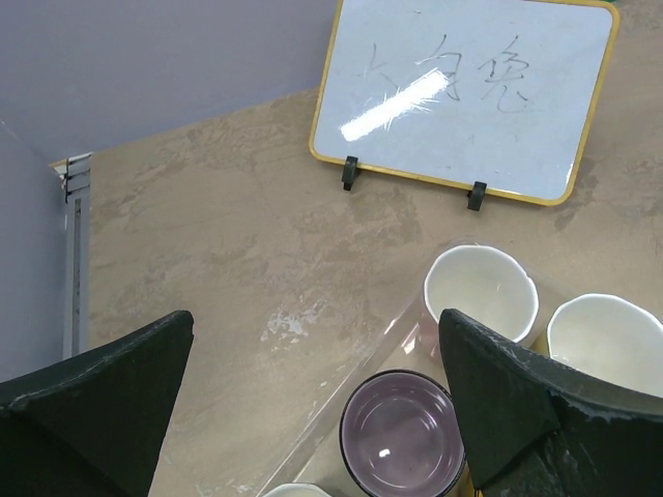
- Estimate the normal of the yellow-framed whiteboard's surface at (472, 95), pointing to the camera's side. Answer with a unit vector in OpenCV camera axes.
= [-0.26, 0.05, -0.96]
